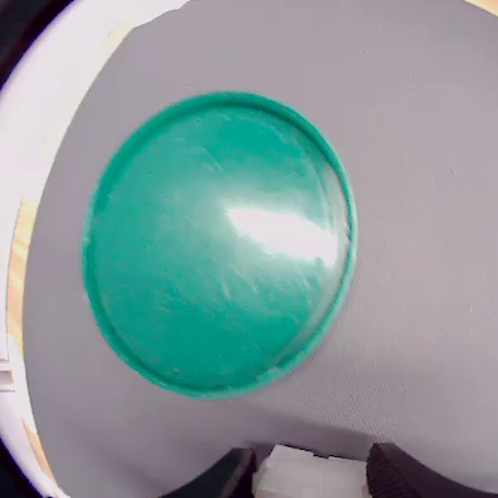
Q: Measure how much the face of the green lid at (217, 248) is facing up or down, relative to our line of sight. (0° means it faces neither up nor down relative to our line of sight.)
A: 8° up
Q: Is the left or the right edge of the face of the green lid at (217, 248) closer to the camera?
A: Right
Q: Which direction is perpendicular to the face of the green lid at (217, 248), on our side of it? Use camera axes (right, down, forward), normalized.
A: [-0.28, -0.13, -0.95]
